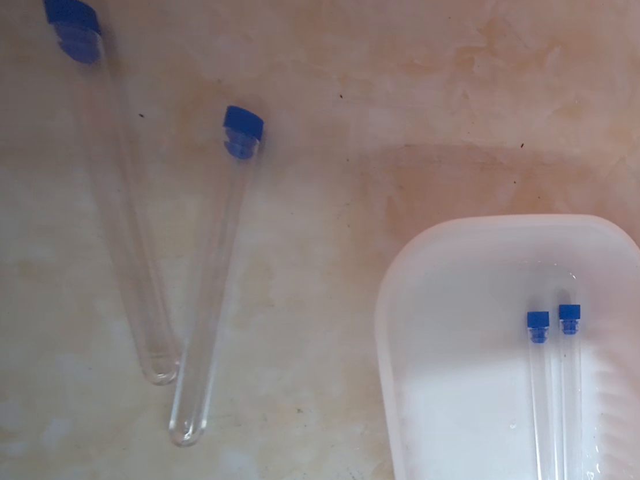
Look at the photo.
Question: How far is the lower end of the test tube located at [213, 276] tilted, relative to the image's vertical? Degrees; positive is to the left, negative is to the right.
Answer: 11

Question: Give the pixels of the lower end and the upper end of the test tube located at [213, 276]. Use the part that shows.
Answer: [180, 446] and [246, 109]

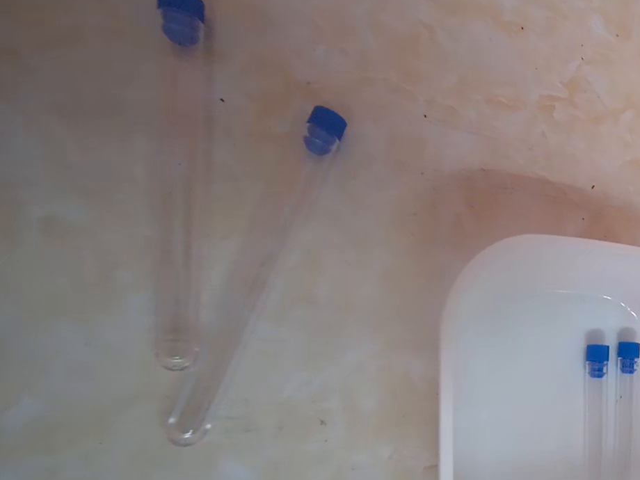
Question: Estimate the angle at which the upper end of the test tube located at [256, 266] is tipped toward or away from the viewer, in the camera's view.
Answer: 9 degrees away

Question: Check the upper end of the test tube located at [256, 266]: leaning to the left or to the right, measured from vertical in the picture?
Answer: Right

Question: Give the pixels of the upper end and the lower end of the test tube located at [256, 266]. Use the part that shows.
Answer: [331, 109] and [171, 444]

